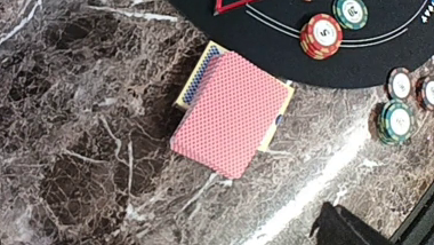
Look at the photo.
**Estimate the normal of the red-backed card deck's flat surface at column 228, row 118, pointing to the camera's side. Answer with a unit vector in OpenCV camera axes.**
[0.20, -0.04, -0.98]

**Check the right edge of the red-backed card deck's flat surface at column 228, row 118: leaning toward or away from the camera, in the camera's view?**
away

